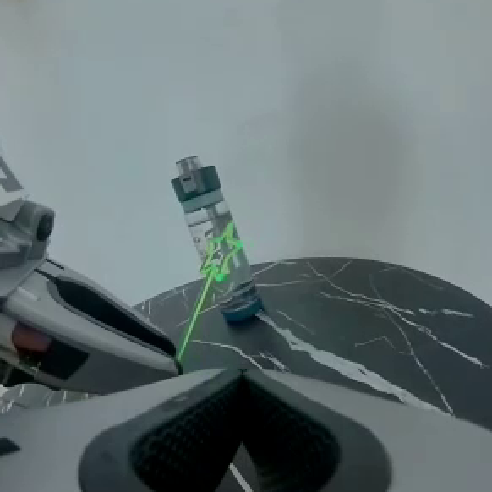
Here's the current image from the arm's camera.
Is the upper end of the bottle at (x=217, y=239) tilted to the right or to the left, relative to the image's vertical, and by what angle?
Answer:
21 deg left
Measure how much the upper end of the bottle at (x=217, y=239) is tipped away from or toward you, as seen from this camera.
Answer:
11 deg toward
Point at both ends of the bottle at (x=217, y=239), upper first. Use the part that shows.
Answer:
(x=186, y=158) and (x=248, y=318)
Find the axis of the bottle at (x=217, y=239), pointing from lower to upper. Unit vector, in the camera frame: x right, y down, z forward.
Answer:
(-0.33, -0.91, -0.24)
